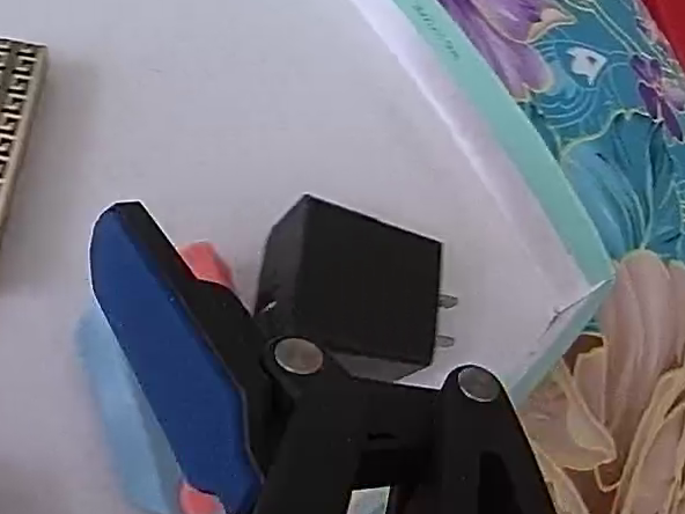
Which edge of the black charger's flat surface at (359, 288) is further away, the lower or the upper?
upper
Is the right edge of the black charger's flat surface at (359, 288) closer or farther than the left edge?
farther
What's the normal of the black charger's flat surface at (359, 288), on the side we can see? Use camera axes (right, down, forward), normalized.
(0.53, -0.29, -0.80)
